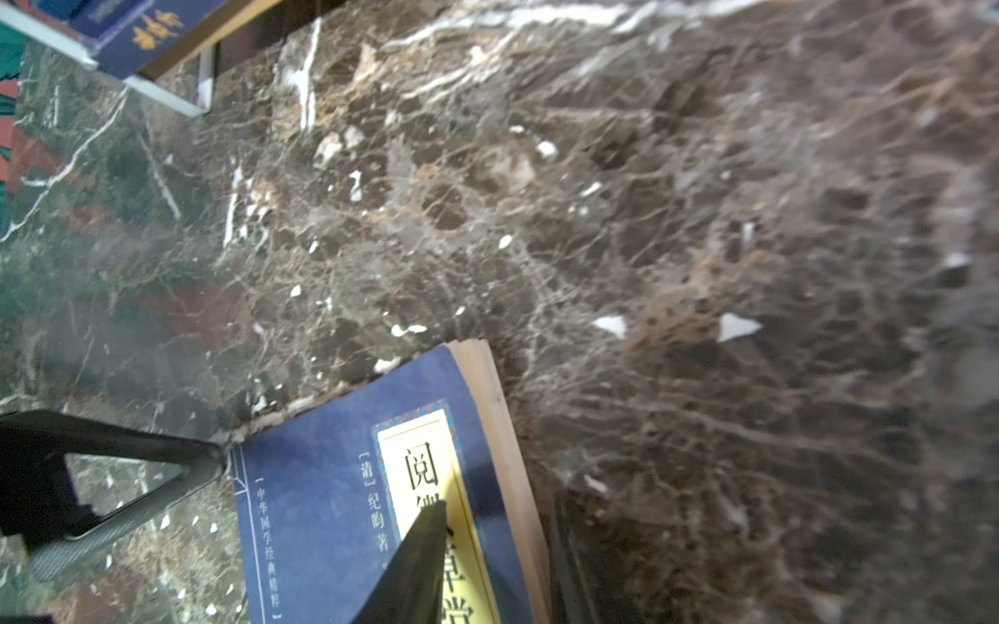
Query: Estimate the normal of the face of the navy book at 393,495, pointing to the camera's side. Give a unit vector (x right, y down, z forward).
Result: x=-0.48, y=-0.07, z=-0.87
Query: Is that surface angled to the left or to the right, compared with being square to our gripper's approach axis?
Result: to the left
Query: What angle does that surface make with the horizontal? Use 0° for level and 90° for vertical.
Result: 4 degrees
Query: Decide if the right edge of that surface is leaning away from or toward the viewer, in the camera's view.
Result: toward the viewer
